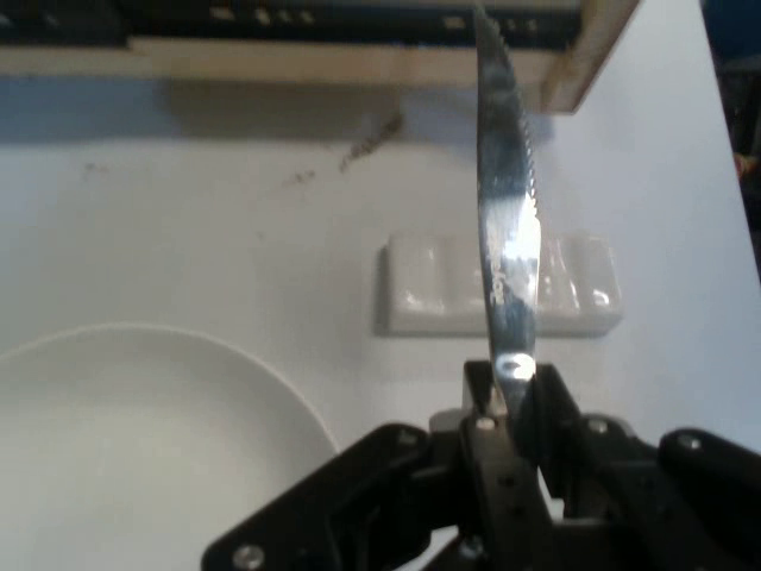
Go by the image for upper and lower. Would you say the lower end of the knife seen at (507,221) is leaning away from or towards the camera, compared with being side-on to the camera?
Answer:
Towards the camera.
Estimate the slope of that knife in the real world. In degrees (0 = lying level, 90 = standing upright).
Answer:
9 degrees.
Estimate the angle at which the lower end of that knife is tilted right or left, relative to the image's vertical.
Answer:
3 degrees right.
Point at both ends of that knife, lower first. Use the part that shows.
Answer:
(518,427) and (496,5)
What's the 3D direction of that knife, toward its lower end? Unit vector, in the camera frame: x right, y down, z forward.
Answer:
x=0.01, y=0.98, z=-0.21
